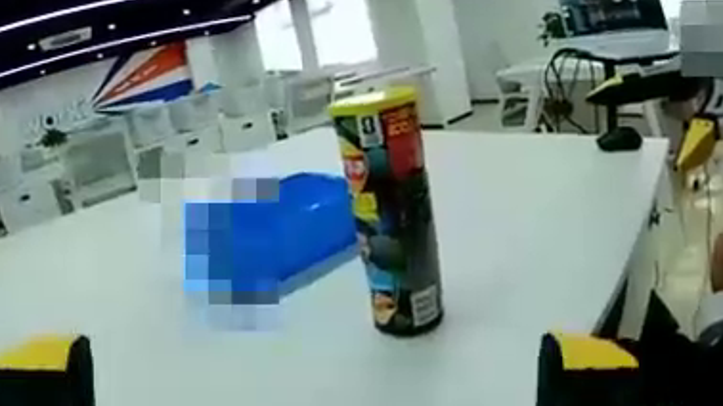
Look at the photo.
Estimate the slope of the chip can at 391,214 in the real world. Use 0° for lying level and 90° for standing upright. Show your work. Ends: lower 417,334; upper 363,95
Axis, upper to lower (right, down, forward): [0.23, 0.92, 0.33]
Up: [-0.18, -0.92, -0.35]
Result: 87 deg
